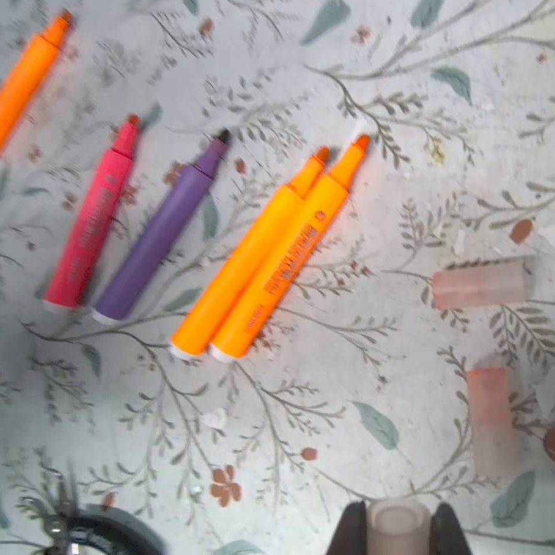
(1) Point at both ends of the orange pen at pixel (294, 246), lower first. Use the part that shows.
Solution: (218, 359) and (367, 136)
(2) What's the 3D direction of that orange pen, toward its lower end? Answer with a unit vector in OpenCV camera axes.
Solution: x=-0.56, y=0.81, z=0.15
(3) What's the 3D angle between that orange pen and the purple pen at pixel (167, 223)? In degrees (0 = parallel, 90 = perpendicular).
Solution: 1°
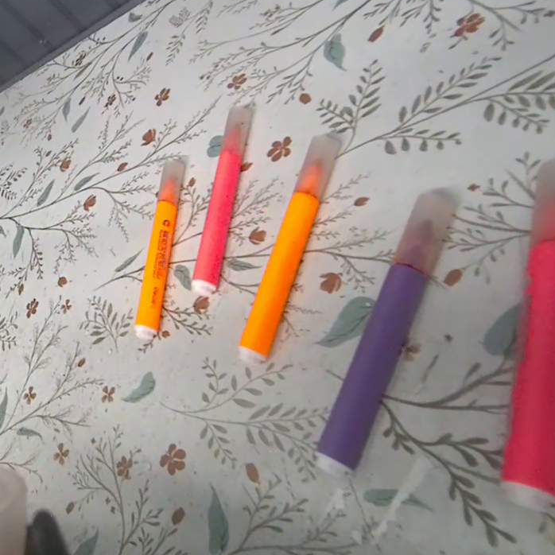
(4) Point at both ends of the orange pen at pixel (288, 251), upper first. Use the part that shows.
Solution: (327, 134) and (250, 362)
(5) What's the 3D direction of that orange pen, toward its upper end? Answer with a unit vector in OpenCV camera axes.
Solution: x=0.30, y=-0.90, z=0.30
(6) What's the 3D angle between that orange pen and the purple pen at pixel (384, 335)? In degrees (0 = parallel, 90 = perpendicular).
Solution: 4°
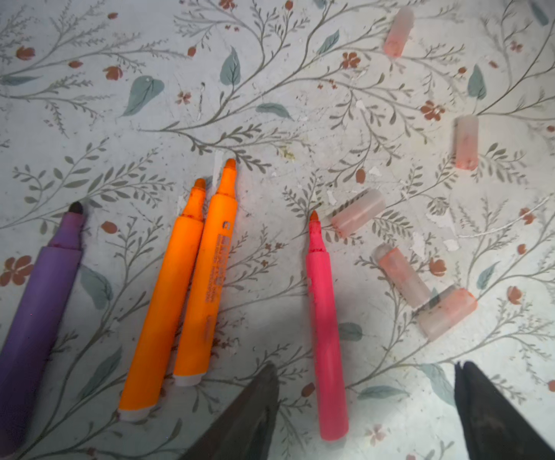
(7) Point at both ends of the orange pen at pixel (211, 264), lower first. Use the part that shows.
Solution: (187, 386) and (231, 158)
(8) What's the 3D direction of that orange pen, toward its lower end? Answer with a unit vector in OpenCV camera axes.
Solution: x=-0.13, y=0.97, z=-0.22
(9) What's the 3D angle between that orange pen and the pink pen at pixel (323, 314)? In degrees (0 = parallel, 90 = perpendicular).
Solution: 12°
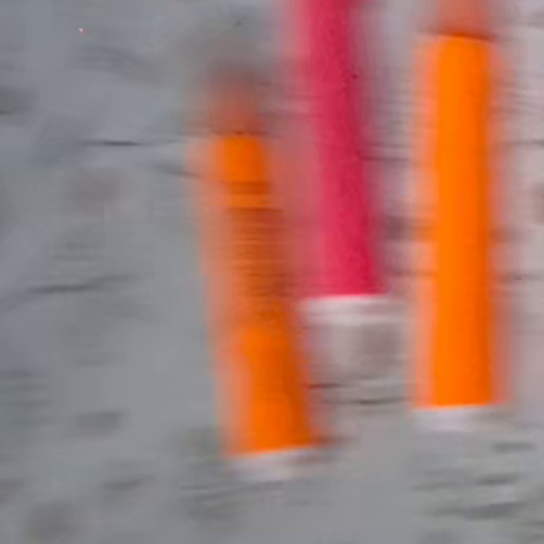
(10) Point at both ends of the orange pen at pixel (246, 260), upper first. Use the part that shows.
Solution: (222, 38) and (271, 476)
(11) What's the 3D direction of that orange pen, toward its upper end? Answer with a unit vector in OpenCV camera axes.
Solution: x=-0.08, y=-0.91, z=0.40
